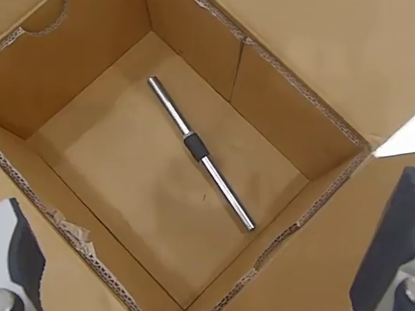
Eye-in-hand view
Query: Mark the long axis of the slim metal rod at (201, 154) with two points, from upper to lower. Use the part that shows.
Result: (149, 77) and (252, 230)
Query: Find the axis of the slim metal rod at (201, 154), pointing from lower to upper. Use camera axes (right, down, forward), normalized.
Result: (-0.55, -0.82, 0.16)
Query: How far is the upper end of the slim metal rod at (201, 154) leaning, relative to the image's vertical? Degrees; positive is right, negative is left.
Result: -34
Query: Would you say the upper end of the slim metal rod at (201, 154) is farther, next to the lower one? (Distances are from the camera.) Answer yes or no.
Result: Yes
